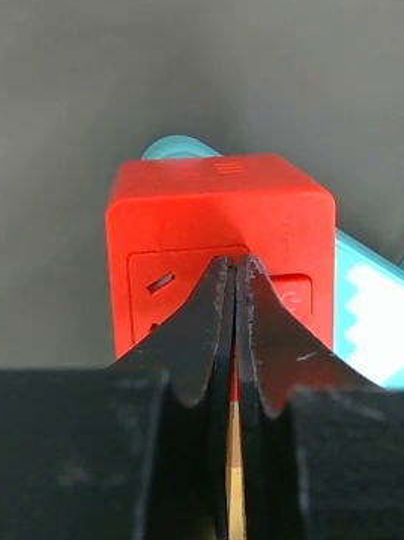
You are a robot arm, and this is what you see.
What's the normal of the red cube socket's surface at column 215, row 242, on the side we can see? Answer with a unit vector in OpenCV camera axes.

(0.13, 0.29, -0.95)

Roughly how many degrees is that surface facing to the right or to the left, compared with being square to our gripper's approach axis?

right by 15 degrees

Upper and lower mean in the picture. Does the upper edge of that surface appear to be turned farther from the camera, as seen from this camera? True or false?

false

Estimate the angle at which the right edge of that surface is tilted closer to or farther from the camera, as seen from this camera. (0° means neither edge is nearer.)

farther by 9 degrees

